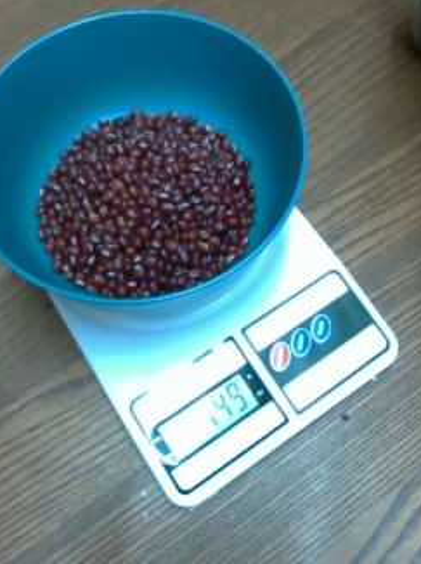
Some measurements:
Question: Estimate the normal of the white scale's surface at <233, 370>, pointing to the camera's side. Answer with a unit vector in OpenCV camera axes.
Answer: (0.02, -0.28, -0.96)

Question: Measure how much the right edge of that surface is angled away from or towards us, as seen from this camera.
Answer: 3° away

